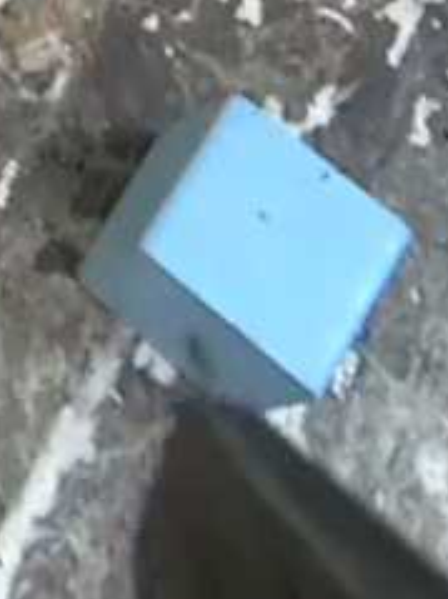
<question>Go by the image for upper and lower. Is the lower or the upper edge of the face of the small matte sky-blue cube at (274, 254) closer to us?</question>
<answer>the lower edge</answer>
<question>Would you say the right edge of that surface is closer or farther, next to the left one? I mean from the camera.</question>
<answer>farther</answer>
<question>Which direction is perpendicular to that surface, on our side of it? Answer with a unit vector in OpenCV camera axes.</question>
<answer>x=0.37, y=-0.17, z=-0.91</answer>
